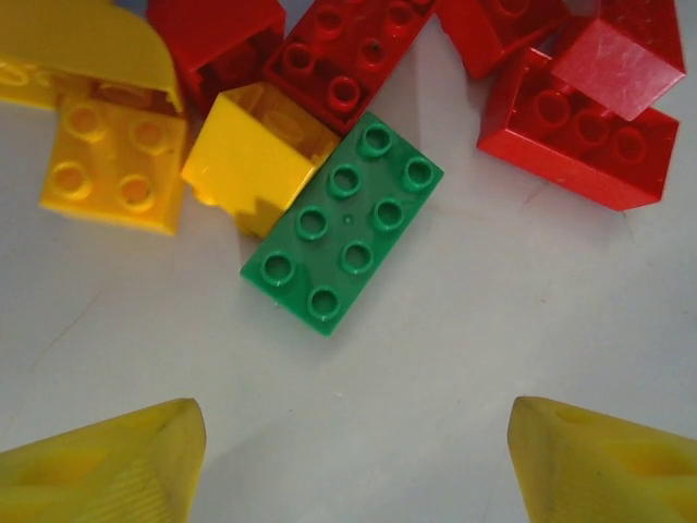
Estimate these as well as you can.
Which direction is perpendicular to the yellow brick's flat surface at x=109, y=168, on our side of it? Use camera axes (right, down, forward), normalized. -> x=0.20, y=-0.02, z=-0.98
